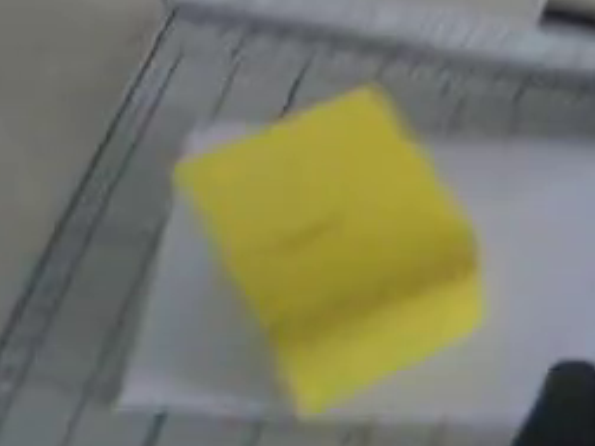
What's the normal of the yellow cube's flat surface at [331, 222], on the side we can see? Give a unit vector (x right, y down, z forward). x=-0.16, y=-0.57, z=-0.81
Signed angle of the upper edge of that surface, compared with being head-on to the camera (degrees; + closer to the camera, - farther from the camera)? -35
